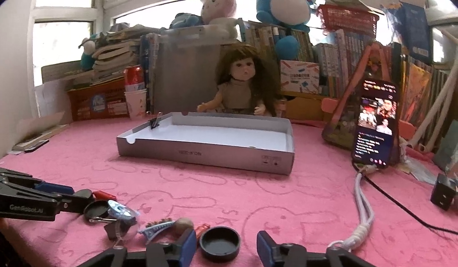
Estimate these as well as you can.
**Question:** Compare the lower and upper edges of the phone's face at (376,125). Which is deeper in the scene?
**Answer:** upper

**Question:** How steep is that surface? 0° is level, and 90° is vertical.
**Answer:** 71°

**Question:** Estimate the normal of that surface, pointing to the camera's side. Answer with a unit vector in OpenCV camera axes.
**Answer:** (-0.63, -0.11, -0.77)

